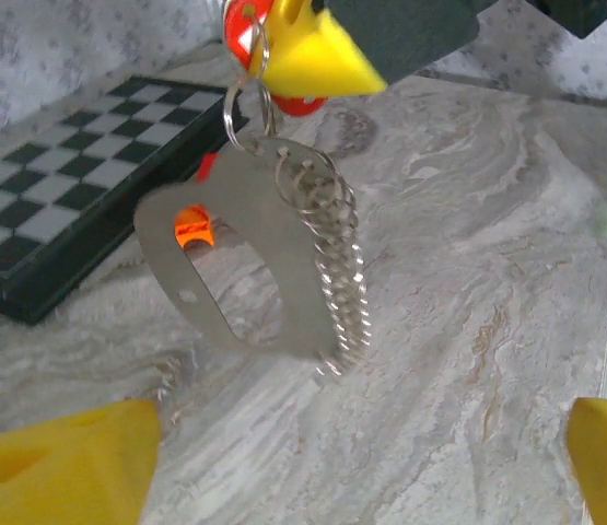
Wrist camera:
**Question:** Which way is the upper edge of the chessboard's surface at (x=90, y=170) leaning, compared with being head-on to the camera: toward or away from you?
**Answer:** Away from me.

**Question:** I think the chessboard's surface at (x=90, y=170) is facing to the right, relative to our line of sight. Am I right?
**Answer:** No.

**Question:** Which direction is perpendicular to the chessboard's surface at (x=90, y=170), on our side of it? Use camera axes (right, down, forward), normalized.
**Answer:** x=-0.12, y=-0.68, z=-0.72

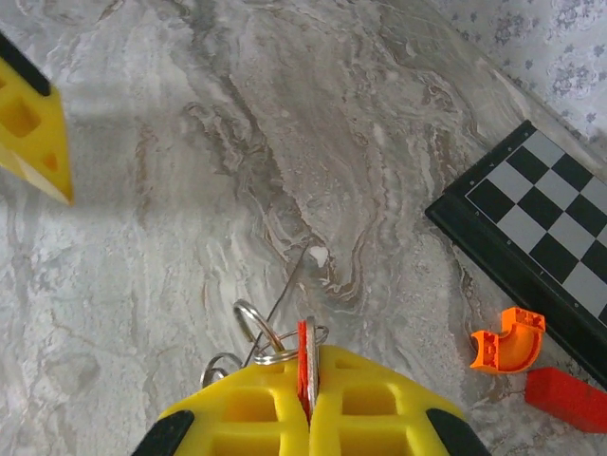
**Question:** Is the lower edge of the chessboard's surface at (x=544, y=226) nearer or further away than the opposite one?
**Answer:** Nearer.

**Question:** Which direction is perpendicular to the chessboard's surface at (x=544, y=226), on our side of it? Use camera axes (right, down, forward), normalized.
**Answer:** x=0.17, y=-0.45, z=-0.88

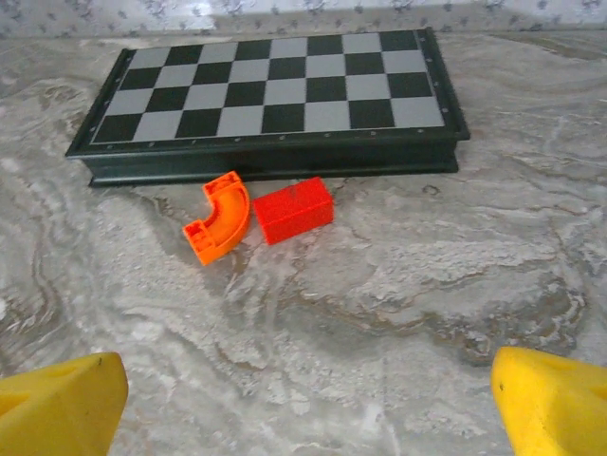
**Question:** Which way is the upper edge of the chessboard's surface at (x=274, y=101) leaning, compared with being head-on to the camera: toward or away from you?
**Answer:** Away from me.

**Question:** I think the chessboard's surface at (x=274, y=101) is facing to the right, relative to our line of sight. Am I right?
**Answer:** No.

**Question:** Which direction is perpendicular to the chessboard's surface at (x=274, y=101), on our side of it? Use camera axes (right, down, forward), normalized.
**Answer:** x=-0.08, y=-0.56, z=-0.82

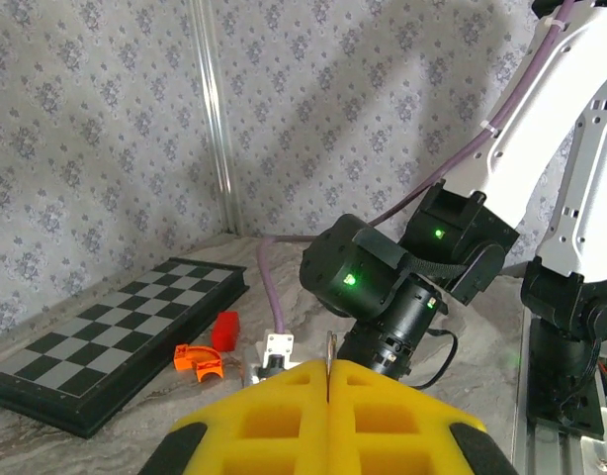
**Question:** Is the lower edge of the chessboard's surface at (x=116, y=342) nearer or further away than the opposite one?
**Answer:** Nearer.

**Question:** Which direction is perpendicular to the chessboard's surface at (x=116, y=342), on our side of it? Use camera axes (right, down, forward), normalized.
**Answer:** x=-0.07, y=-0.92, z=-0.38

